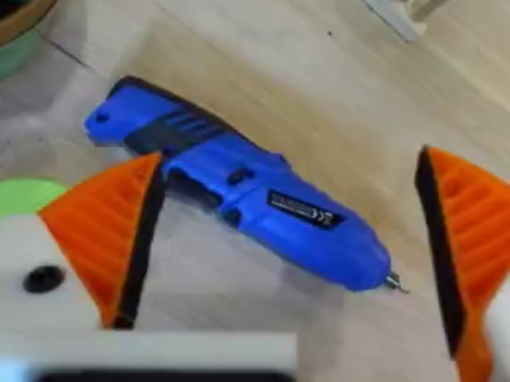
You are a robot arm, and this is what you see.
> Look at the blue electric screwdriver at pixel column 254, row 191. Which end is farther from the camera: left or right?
Right
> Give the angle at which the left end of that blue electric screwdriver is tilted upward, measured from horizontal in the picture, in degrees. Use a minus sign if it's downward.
34
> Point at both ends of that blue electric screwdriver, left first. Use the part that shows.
column 107, row 91 and column 403, row 293
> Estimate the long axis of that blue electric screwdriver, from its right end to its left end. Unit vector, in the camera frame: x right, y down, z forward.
[-0.82, -0.56, -0.16]
